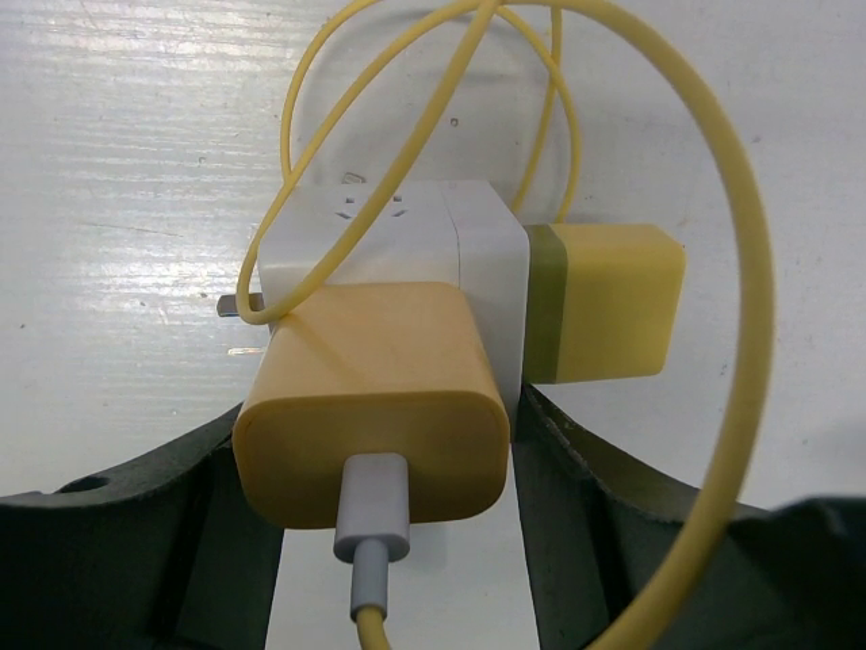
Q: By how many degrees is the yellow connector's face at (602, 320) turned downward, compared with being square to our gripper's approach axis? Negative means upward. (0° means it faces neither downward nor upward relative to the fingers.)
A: -26
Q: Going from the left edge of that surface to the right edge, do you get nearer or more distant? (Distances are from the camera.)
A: More distant.
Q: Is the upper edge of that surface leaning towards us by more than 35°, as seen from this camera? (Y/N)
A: N
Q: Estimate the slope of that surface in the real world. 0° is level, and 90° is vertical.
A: 4°.
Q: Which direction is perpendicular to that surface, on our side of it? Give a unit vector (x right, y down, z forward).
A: x=0.11, y=0.40, z=-0.91
